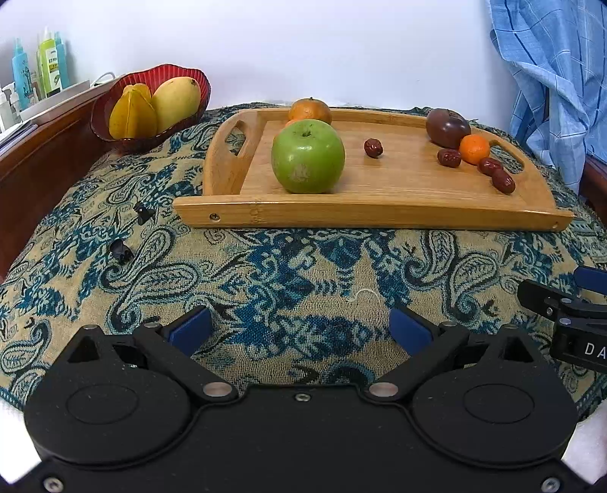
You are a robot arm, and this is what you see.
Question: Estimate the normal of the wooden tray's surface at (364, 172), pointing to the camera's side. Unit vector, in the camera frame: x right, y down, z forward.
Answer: x=0.02, y=-0.74, z=-0.67

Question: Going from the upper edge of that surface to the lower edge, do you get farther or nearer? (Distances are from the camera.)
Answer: Nearer.

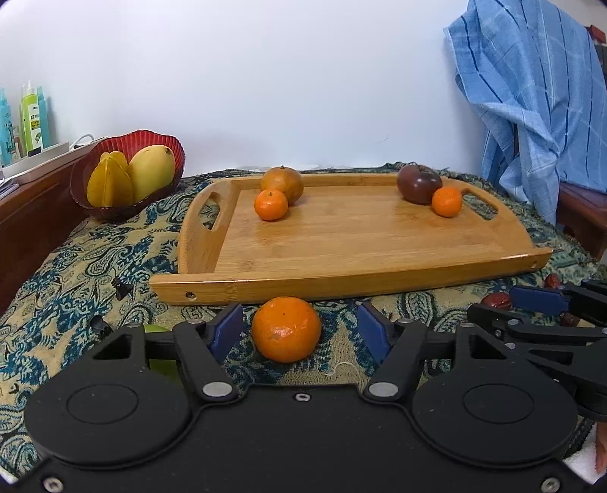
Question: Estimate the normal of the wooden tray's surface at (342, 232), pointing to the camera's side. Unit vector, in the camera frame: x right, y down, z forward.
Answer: x=0.00, y=-0.86, z=-0.51

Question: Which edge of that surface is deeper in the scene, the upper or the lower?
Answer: The upper edge.

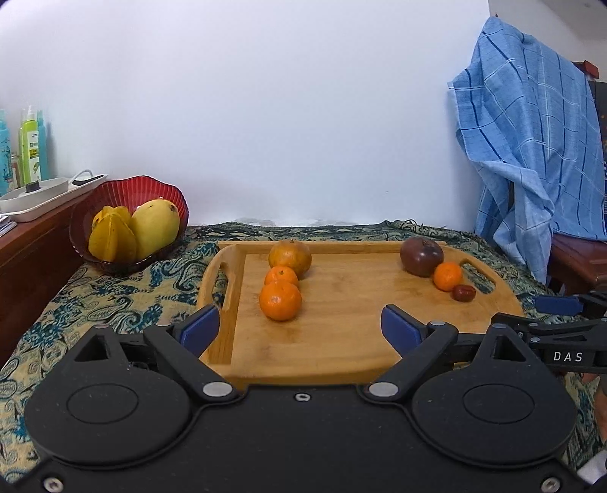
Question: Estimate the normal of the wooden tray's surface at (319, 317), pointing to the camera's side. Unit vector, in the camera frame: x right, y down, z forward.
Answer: x=0.05, y=-0.91, z=-0.41

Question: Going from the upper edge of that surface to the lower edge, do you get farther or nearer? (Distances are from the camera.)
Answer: Nearer.

